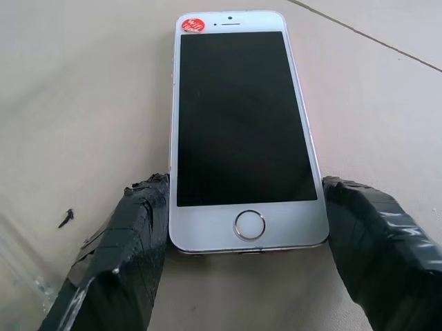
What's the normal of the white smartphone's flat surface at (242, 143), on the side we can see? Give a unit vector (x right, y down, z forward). x=0.00, y=-0.44, z=-0.90
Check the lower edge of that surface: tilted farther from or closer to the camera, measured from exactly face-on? closer
